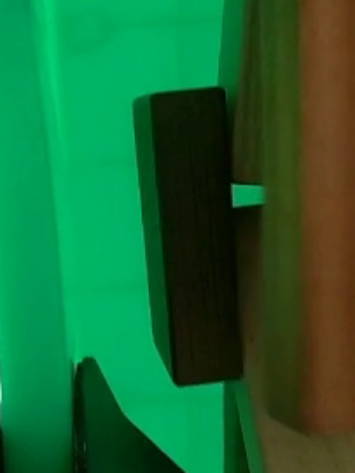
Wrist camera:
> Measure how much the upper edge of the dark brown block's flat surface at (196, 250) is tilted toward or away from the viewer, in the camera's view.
4° toward
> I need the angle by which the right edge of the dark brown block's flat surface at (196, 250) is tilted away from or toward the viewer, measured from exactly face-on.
14° away
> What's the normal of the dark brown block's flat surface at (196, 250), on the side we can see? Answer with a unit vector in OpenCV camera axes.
x=0.22, y=0.05, z=-0.97
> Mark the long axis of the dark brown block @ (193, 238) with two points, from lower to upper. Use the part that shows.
(201, 383) and (185, 90)
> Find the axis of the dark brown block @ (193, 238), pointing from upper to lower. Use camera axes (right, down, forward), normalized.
x=0.06, y=1.00, z=0.06
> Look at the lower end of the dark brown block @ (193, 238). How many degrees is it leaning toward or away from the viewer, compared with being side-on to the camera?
4° away
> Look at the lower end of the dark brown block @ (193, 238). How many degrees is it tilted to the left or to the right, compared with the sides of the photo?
3° right
